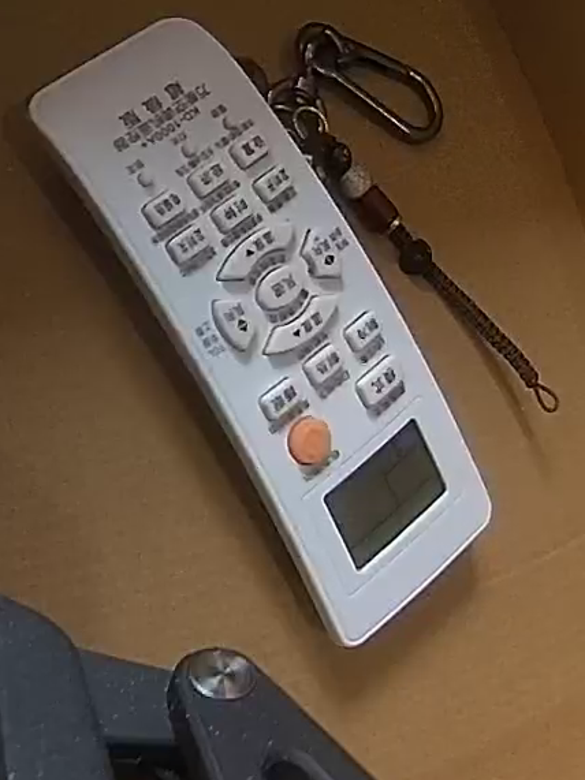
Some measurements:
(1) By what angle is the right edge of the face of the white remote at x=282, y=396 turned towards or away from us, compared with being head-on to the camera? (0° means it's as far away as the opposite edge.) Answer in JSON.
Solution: {"direction": "away", "degrees": 26}
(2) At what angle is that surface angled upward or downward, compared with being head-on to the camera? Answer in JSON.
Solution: {"direction": "up", "degrees": 4}
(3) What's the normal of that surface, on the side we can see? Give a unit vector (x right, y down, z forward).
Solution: [0.45, -0.08, -0.89]
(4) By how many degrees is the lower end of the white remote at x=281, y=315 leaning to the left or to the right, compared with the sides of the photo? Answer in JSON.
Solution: {"direction": "right", "degrees": 29}
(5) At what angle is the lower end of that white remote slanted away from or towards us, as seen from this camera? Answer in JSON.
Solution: {"direction": "away", "degrees": 6}
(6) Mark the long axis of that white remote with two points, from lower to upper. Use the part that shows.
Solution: x=421, y=606 and x=102, y=42
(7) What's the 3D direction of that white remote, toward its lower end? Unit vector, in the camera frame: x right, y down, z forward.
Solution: [0.50, 0.85, 0.18]
